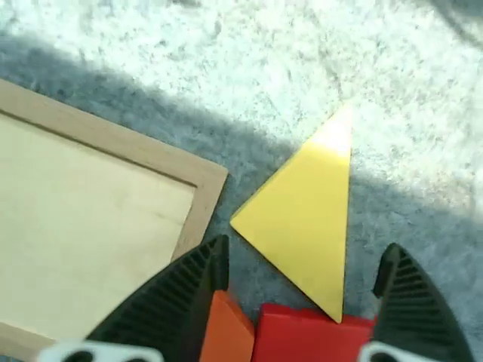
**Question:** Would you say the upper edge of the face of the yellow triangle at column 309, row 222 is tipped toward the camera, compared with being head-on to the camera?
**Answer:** Yes.

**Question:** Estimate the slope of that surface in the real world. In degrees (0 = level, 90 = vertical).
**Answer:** 2 degrees.

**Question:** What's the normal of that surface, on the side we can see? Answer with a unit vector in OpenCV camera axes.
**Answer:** (-0.03, 0.21, -0.98)

